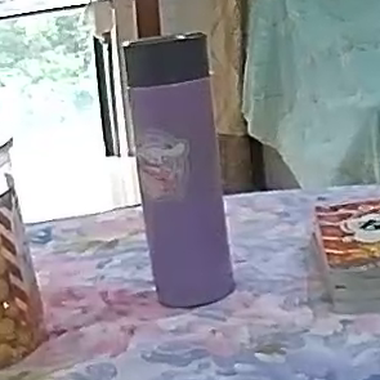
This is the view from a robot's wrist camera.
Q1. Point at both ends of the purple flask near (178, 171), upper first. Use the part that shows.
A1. (163, 34) and (198, 307)

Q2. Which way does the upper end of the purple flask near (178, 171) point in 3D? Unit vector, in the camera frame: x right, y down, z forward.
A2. x=-0.14, y=-0.97, z=-0.20

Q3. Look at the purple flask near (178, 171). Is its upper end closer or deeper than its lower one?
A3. closer

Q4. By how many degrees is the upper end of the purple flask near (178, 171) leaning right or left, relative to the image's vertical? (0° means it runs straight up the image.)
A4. 7° left

